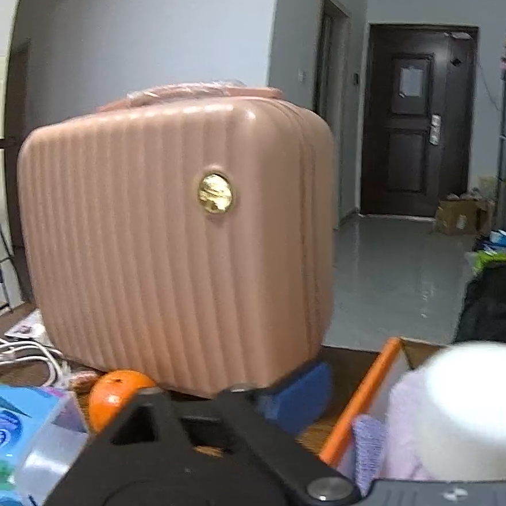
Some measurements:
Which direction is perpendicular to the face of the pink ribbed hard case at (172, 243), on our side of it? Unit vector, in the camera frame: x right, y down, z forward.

x=-0.43, y=0.27, z=-0.86

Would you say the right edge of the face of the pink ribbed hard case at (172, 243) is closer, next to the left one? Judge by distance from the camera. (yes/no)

yes

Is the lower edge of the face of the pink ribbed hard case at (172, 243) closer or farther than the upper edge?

farther

